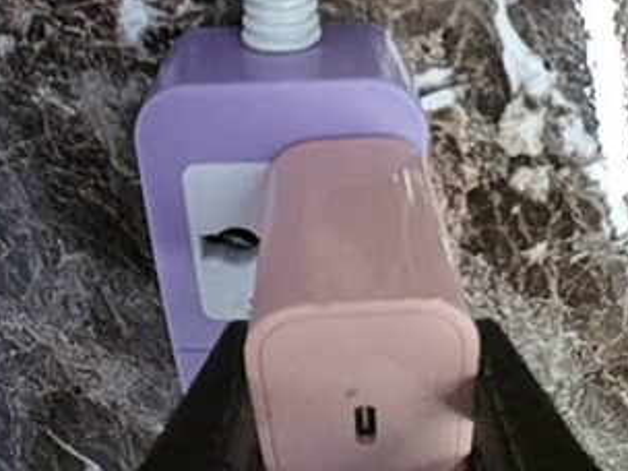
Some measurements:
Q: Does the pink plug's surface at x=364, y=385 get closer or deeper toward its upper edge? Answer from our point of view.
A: closer
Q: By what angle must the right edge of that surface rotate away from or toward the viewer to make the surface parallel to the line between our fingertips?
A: turn it 3° toward the viewer
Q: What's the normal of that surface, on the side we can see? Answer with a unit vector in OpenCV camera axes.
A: (-0.02, 0.51, -0.86)
